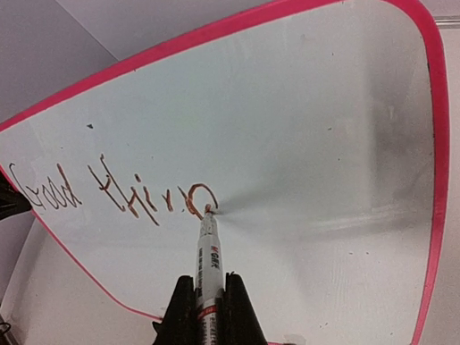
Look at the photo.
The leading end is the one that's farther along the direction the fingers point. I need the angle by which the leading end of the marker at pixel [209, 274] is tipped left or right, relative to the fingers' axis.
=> 1 deg right
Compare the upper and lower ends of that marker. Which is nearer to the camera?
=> The lower end
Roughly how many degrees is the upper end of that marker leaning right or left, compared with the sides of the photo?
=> 2 deg right
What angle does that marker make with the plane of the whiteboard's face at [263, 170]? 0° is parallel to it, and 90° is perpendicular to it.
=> 56 deg
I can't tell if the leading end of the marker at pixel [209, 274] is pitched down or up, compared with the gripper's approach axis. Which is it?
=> Down
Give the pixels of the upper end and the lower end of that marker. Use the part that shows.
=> [211, 205] and [206, 344]
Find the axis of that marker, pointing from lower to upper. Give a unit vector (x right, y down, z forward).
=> x=-0.05, y=-0.28, z=0.96
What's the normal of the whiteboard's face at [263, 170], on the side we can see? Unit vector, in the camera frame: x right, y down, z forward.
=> x=-0.34, y=0.63, z=-0.70
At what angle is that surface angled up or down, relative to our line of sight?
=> 41 deg down
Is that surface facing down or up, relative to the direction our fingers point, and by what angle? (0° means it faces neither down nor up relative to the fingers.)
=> 9 deg down
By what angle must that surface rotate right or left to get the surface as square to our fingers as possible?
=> Turn it 23 deg right
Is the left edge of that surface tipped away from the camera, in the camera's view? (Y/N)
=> Y
